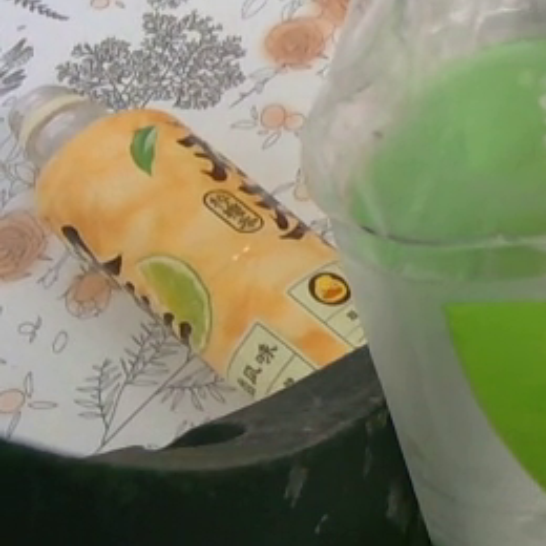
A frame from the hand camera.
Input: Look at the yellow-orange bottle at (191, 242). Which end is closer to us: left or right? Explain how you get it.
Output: Ends: right (336, 370); left (24, 96)
Axis, left to right (right, down, forward): (0.67, 0.64, -0.37)
Result: Right.
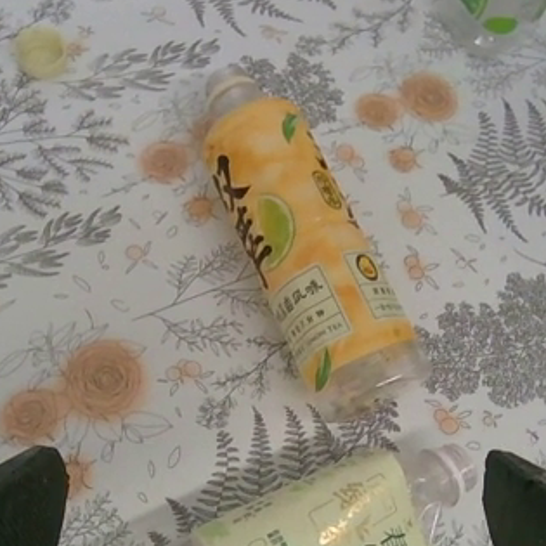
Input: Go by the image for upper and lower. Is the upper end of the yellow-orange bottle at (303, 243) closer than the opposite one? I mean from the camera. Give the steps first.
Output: Ends: upper (220, 70); lower (379, 403)
Axis, lower to upper (right, down, forward): (-0.39, -0.85, 0.35)
Result: Nope.
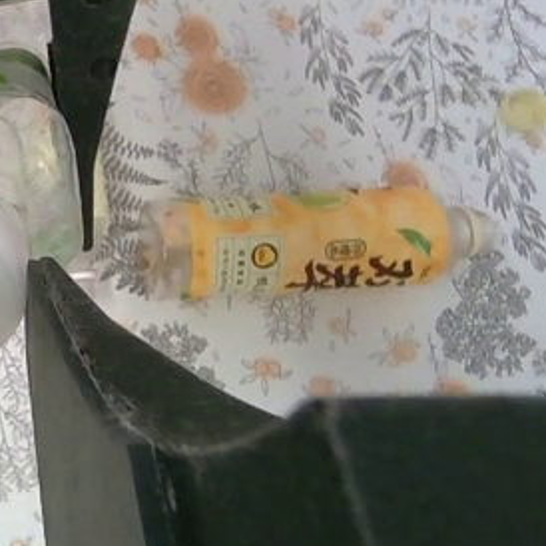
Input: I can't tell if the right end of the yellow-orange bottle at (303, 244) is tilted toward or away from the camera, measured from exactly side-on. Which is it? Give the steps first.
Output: Ends: right (494, 234); left (139, 252)
Axis, left to right (right, down, forward): (0.94, -0.07, 0.34)
Result: Away.
